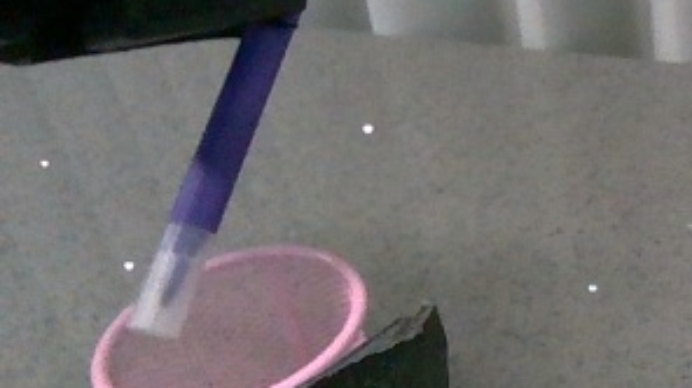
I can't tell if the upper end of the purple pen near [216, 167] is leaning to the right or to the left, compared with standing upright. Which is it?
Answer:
to the right
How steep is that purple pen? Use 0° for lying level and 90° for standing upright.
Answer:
55 degrees
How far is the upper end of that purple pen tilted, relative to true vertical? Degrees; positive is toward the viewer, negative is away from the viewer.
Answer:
-8
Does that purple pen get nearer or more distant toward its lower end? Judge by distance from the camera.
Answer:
more distant
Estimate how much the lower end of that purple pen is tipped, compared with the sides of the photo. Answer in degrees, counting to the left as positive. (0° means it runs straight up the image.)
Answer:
21
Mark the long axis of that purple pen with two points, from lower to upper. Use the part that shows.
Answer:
[153, 333] and [277, 11]
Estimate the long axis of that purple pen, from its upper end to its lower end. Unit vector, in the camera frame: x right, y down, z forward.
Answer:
[-0.33, 0.91, 0.26]
